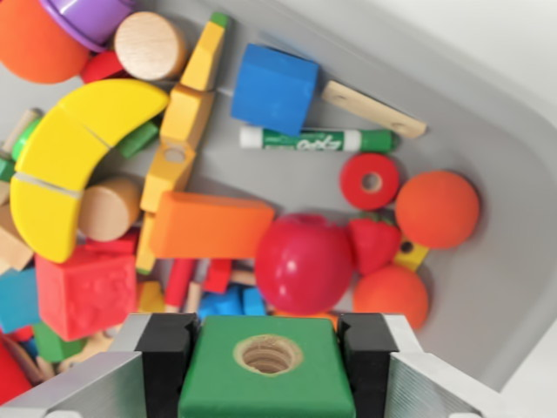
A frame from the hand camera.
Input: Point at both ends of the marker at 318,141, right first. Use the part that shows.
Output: 398,142 and 240,139
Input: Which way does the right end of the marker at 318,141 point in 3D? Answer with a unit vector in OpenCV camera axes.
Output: (1.00, 0.02, 0.00)
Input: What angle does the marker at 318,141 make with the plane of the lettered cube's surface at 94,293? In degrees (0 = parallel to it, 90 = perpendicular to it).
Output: 42°
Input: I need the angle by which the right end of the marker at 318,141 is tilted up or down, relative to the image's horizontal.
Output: 1° down
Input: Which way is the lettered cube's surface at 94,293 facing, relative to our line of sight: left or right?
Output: Right
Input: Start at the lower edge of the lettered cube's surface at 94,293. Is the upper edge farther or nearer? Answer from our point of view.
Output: Nearer
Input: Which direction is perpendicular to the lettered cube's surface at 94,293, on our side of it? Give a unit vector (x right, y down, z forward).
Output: (0.68, 0.15, -0.72)
